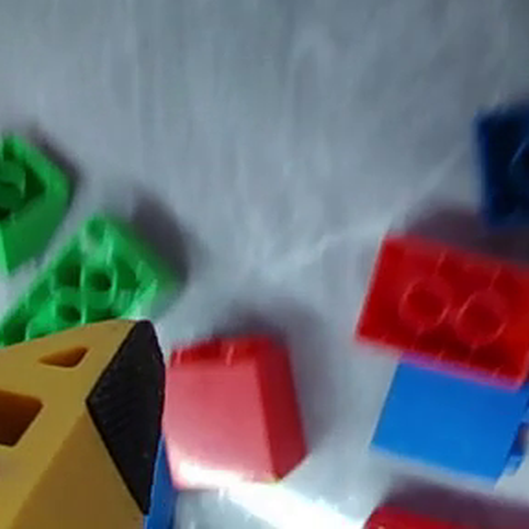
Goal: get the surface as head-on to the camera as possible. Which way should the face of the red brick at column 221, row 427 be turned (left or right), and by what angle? Turn it right by 21°
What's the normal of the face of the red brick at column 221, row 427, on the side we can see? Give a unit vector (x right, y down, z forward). [-0.30, 0.03, -0.95]
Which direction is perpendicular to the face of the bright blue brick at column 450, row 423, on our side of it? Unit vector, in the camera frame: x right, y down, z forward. [-0.33, 0.06, -0.94]
